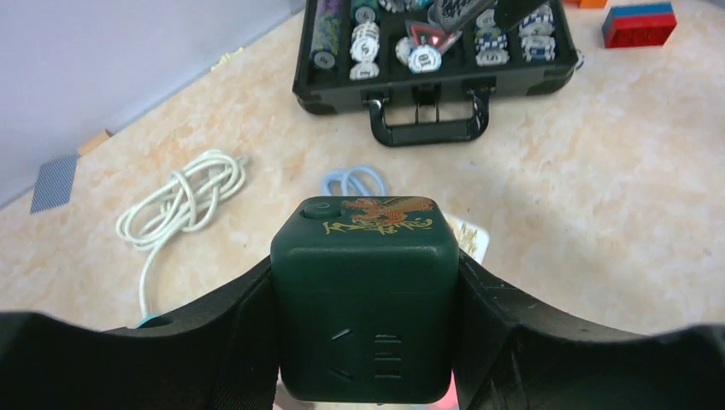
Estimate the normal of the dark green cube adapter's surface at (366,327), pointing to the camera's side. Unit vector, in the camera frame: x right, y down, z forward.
(-0.07, 0.27, -0.96)

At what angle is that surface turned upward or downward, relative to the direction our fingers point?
34° up.

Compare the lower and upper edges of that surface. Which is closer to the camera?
Upper.

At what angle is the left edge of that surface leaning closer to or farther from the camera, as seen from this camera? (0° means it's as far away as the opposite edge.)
4° farther.

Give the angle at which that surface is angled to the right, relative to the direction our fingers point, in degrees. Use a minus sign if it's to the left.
-3

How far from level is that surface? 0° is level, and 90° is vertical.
41°.

